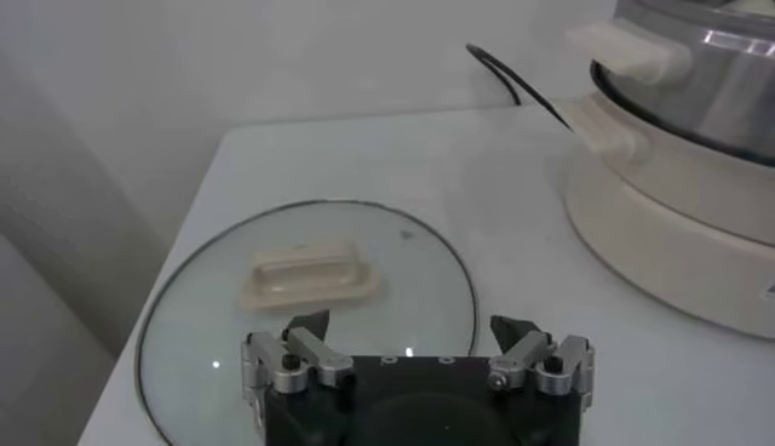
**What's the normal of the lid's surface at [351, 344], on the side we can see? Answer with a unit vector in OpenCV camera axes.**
(-0.01, -0.74, -0.67)

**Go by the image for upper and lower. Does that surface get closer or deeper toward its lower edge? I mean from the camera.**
Closer

